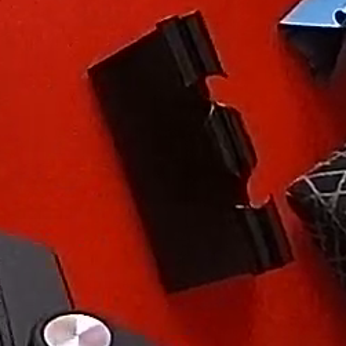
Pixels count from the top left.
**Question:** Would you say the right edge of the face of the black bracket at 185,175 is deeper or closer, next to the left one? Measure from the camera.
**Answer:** closer

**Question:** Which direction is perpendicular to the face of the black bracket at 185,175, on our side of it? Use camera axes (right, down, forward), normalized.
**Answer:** [-0.68, 0.29, -0.67]

